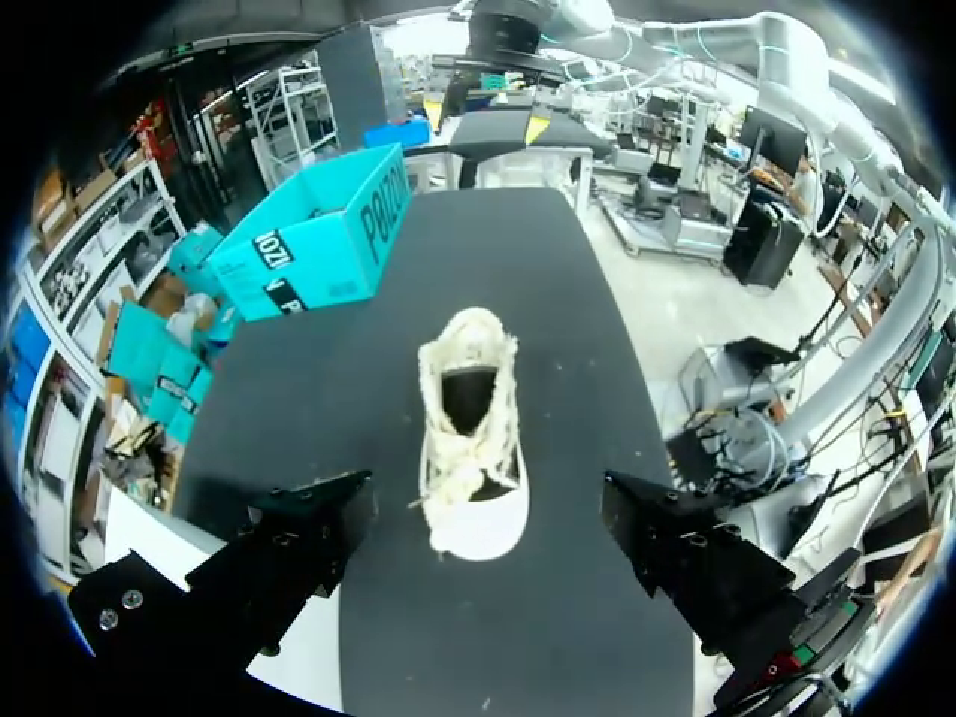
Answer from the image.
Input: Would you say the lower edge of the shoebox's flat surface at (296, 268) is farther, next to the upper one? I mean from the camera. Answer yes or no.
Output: yes
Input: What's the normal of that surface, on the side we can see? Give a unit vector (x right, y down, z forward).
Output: [0.07, 0.79, -0.61]
